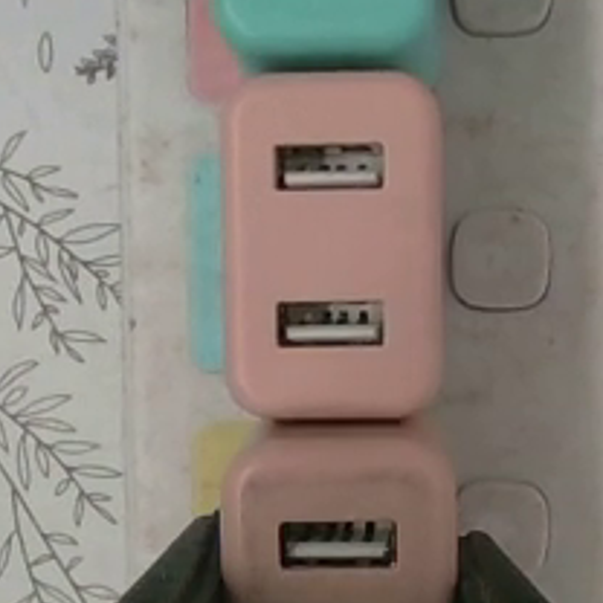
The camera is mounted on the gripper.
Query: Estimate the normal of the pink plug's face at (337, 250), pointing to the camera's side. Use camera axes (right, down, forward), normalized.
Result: [-0.08, -0.05, -0.99]
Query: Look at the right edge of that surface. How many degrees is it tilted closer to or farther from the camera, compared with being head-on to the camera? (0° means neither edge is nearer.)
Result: 3° closer
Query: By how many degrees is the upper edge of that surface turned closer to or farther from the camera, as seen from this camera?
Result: 6° farther
